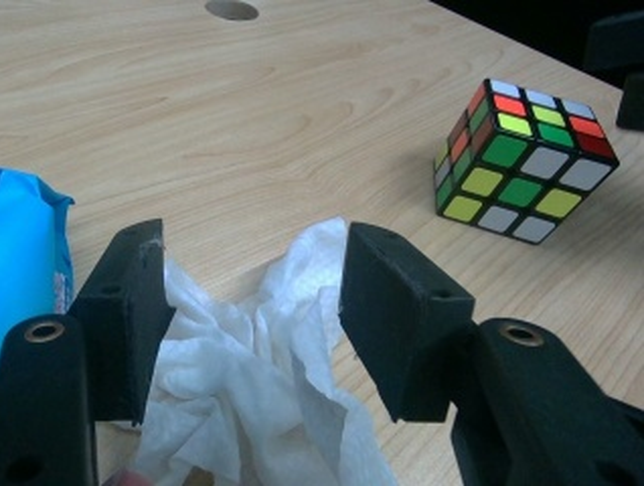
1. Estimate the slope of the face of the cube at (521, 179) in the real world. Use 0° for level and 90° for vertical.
90°
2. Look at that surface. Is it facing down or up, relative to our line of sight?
Down
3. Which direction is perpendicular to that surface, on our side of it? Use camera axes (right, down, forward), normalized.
x=-0.15, y=0.67, z=-0.72
